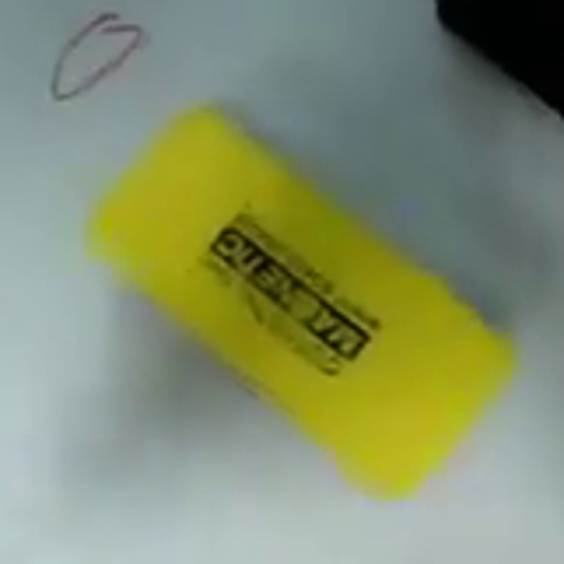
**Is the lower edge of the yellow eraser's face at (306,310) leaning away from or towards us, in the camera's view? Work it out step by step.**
Normal (right, down, forward): (-0.10, -0.27, -0.96)
Result: Towards.

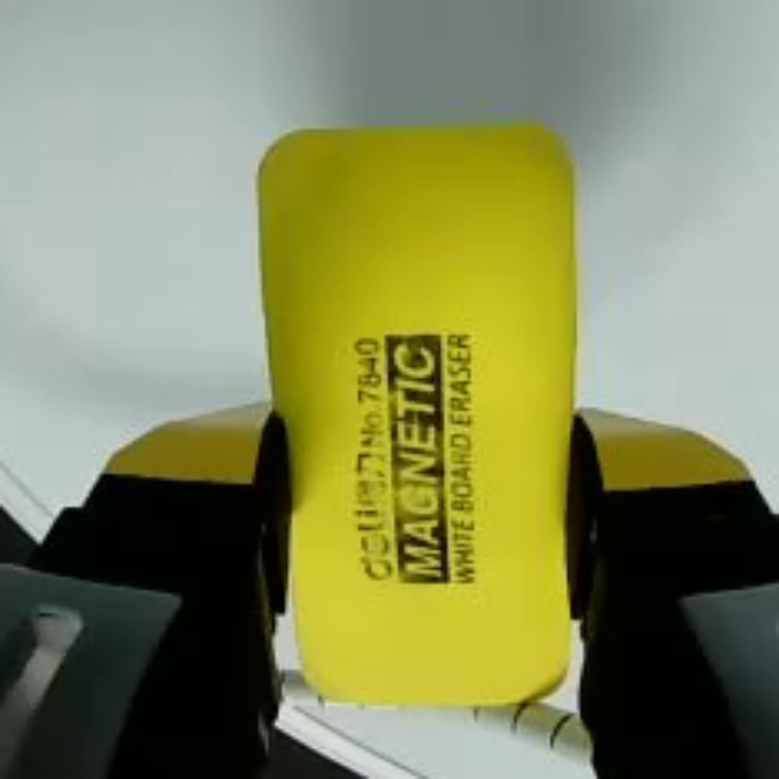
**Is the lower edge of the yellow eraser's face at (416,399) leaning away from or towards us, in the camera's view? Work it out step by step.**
Normal (right, down, forward): (-0.09, 0.24, -0.97)
Result: Away.

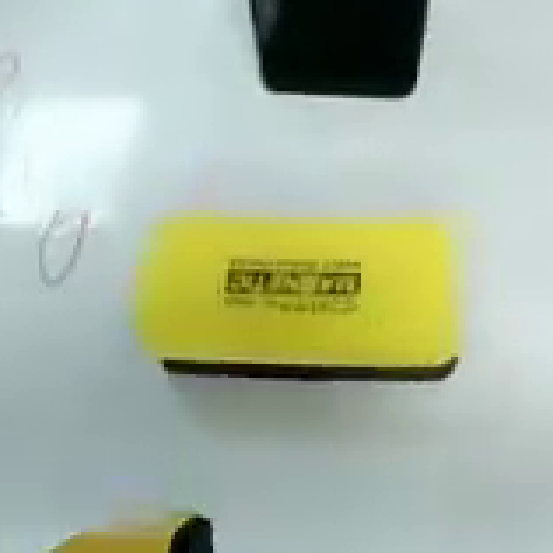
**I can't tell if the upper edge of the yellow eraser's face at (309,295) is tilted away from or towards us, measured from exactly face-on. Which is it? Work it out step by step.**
Normal (right, down, forward): (-0.20, -0.45, -0.87)
Result: Away.

